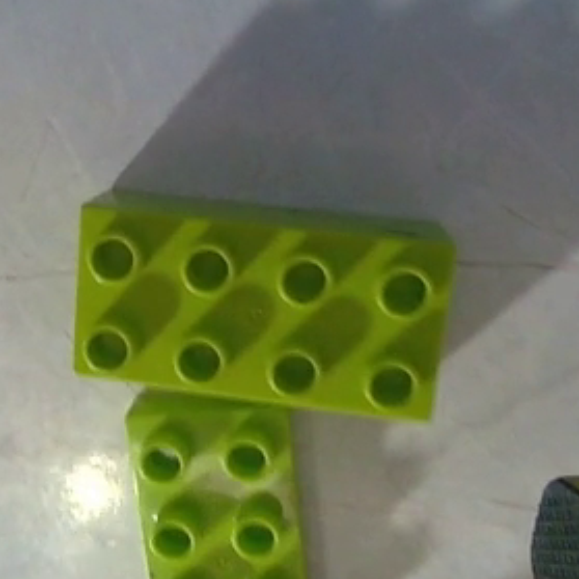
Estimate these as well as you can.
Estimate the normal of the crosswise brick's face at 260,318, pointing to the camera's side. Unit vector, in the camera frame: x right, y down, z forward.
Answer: [-0.02, 0.21, -0.98]
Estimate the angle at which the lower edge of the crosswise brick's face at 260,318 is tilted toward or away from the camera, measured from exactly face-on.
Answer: 14 deg away
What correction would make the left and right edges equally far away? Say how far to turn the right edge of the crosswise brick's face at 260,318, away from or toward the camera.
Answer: turn it 3 deg away from the camera
